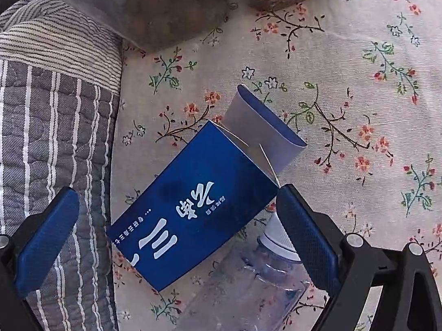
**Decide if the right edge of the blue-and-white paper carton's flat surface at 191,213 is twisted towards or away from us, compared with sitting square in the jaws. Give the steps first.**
Normal (right, down, forward): [-0.23, 0.03, -0.97]
Line between the fingertips: [0.98, -0.01, 0.19]
Result: towards

